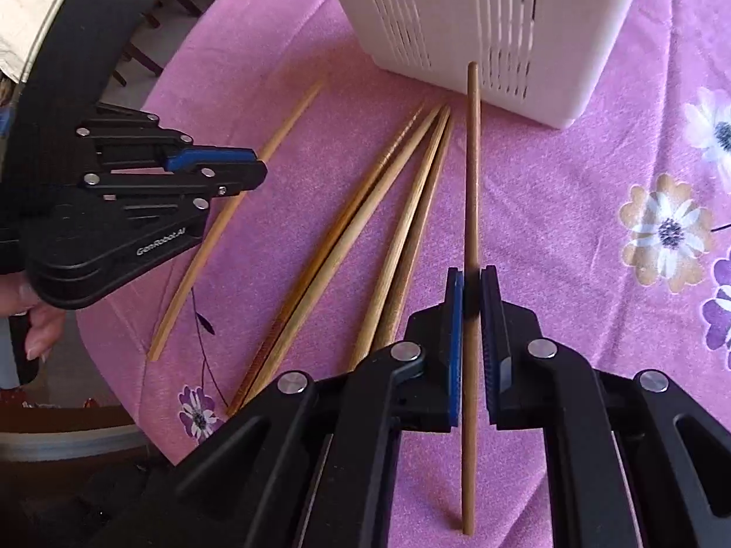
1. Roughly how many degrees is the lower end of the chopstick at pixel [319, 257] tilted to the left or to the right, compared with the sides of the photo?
Left by 32 deg.
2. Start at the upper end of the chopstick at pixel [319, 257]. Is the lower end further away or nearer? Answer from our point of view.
Further away.
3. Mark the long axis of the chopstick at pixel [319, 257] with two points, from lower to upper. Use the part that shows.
[231, 415] and [423, 105]
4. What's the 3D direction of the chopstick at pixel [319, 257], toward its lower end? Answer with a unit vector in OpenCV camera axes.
[-0.54, 0.83, 0.12]
